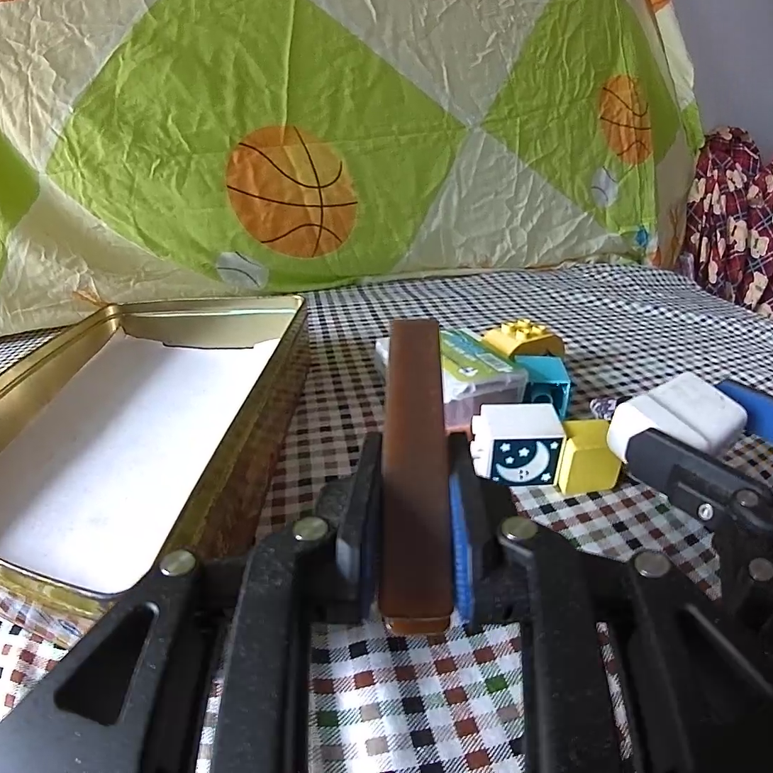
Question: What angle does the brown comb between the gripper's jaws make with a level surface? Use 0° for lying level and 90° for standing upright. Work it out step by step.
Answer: Ends: upper x=415, y=319; lower x=412, y=635
Axis, lower to upper (right, down, forward): (0.05, -0.80, 0.60)
Up: (-0.01, -0.88, -0.47)
Result: 25 degrees

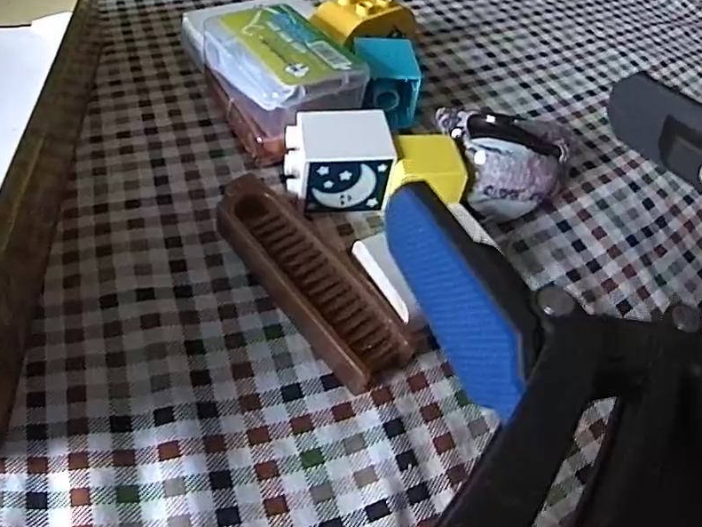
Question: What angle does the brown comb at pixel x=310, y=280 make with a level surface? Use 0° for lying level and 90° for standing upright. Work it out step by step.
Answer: Ends: lower x=393, y=374; upper x=228, y=183
Axis, upper to lower (right, down, forward): (0.62, 0.66, -0.42)
Up: (0.15, -0.60, -0.78)
Result: 2 degrees

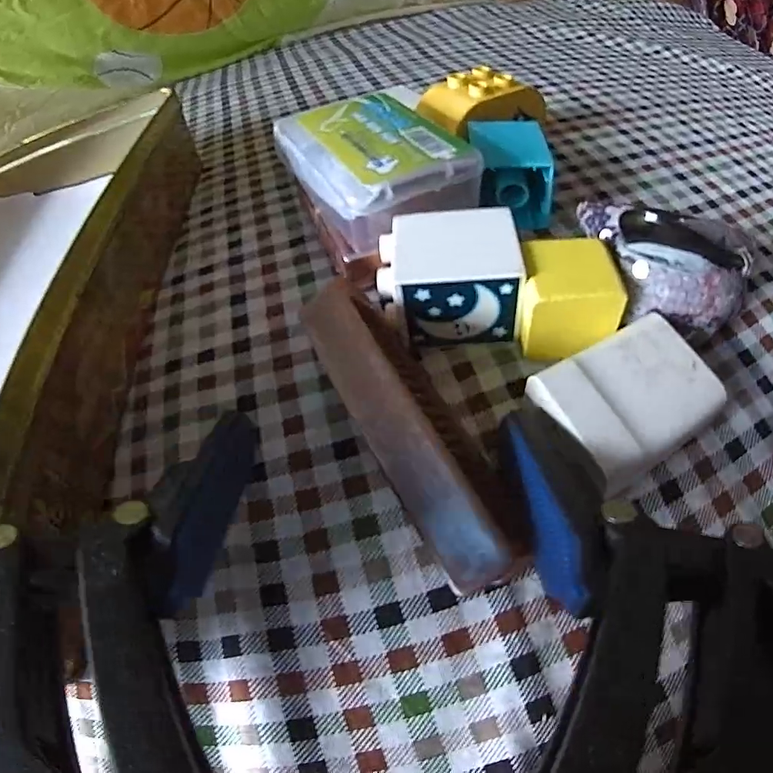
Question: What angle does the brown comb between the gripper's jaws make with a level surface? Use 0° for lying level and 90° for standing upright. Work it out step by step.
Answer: Ends: upper x=322, y=286; lower x=509, y=576
Axis, lower to upper (right, down, forward): (-0.46, -0.72, 0.52)
Up: (-0.12, -0.53, -0.84)
Result: 0 degrees

